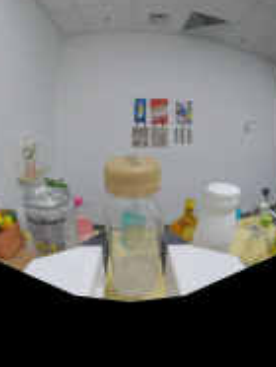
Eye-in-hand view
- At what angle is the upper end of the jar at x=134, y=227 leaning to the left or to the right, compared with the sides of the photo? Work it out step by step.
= Ends: upper x=130, y=156; lower x=136, y=295
Result: 2° to the left.
